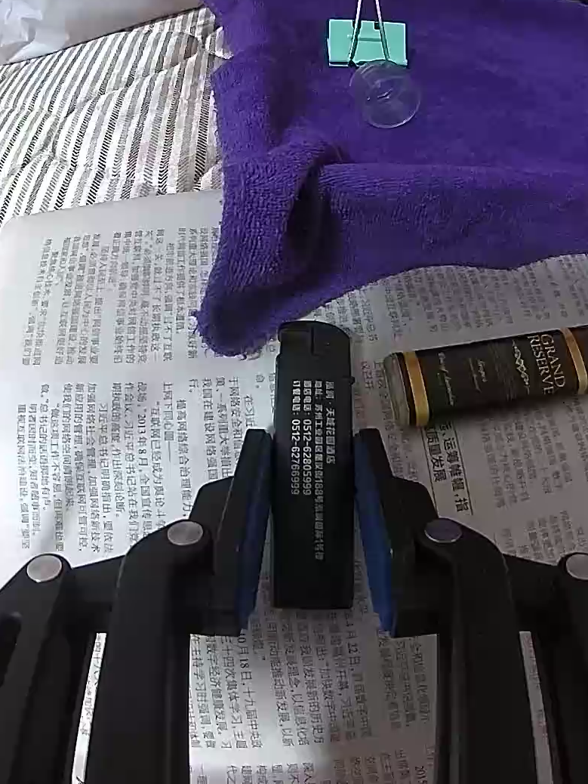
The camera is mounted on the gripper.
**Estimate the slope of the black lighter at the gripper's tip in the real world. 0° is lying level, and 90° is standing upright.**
3°

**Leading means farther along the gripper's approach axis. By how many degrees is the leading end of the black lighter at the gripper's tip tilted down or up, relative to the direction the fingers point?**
47° up

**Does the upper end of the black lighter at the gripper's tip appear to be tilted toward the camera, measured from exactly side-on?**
no

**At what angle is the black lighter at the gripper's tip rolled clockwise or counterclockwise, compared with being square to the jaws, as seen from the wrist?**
1° clockwise

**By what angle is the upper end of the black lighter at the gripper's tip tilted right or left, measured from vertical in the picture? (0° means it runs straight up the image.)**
0°

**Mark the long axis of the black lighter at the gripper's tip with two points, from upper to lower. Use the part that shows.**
(314,321) and (312,609)

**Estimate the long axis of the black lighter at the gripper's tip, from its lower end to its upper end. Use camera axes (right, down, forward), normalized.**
[0.02, -0.94, 0.33]

